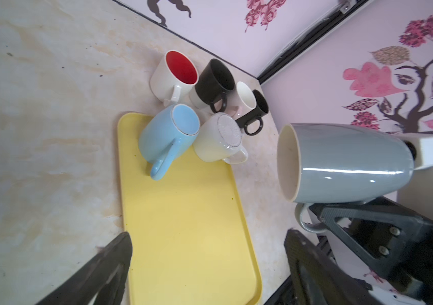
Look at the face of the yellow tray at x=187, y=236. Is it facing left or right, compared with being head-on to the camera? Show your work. Normal (right, down, forward): x=0.66, y=-0.36, z=-0.66
Result: Right.
